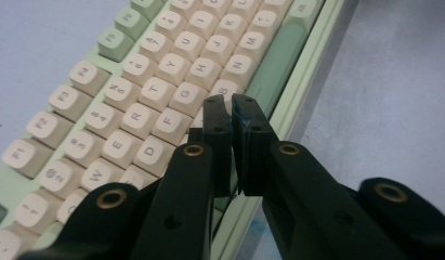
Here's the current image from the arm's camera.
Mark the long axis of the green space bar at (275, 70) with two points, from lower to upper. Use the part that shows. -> (256, 111) and (295, 24)
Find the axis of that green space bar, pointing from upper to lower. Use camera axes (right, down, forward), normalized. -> (-0.42, 0.85, -0.31)
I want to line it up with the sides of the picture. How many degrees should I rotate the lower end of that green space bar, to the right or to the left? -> Turn it to the right by 24°
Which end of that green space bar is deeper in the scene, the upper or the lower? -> The upper end
